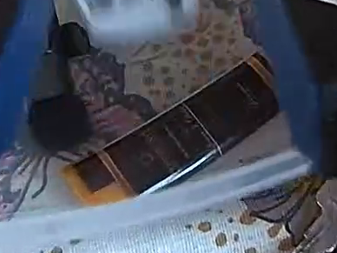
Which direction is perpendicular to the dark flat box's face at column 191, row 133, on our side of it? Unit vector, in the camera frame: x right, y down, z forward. [0.12, -0.25, -0.96]
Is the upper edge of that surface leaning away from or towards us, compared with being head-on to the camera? Away.
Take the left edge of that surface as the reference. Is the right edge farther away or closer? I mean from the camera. Farther away.
